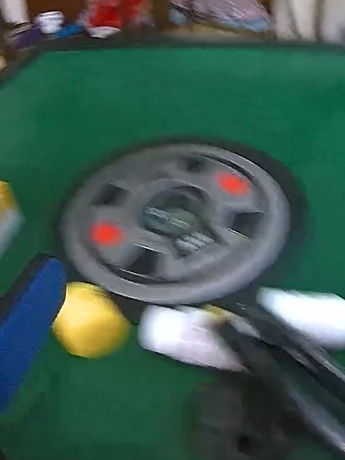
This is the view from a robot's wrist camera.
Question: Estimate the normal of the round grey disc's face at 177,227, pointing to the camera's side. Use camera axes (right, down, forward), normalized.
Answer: (-0.13, -0.68, -0.72)

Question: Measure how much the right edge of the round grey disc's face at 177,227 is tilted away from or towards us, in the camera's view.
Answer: towards by 10 degrees

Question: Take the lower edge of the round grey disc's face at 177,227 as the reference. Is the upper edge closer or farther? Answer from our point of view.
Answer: farther

